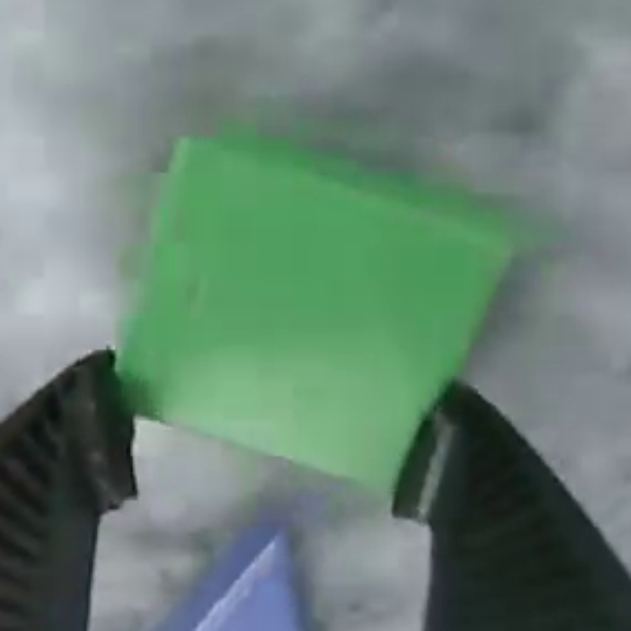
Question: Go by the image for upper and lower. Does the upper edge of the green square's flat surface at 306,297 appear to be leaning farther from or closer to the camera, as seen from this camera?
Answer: closer

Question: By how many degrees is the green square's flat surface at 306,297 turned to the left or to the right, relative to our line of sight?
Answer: left by 3°

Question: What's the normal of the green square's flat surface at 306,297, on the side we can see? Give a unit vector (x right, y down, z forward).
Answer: [-0.04, 0.47, -0.88]

